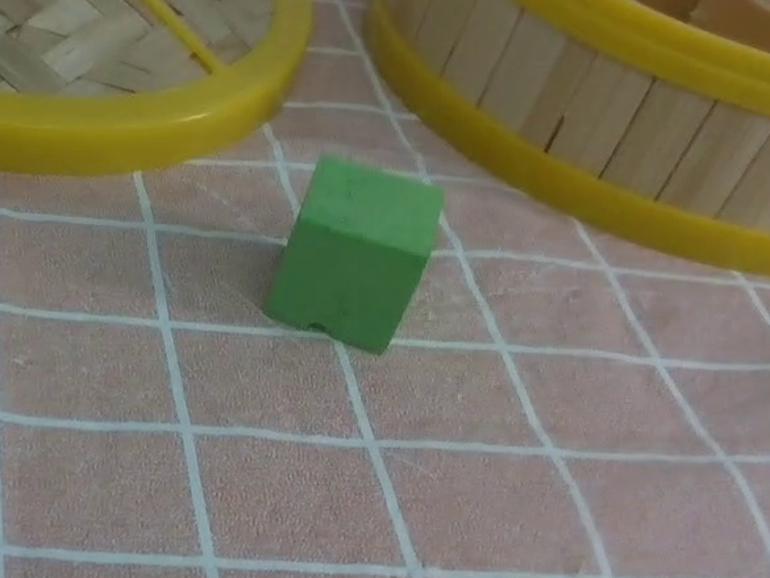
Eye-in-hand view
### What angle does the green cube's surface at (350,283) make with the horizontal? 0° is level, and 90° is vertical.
88°

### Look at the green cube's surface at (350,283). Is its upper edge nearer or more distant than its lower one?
Nearer

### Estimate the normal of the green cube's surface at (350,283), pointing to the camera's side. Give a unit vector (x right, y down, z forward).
[-0.11, 0.54, -0.83]

